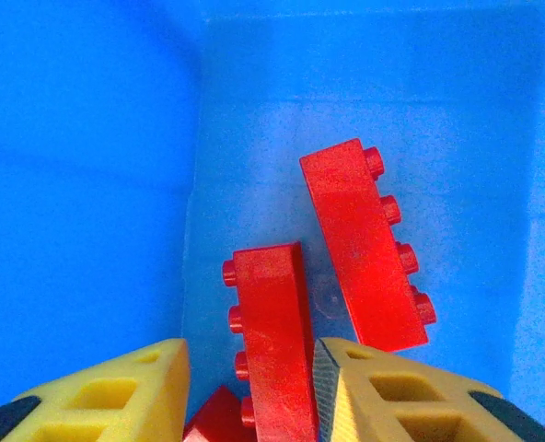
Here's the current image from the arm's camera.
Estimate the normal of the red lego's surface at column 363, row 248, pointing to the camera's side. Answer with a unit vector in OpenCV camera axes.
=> x=-0.17, y=-0.03, z=-0.98
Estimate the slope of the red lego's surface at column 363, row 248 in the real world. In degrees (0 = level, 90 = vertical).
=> 2 deg
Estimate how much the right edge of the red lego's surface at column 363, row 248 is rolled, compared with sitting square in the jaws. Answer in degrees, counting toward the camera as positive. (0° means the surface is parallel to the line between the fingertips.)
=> 14
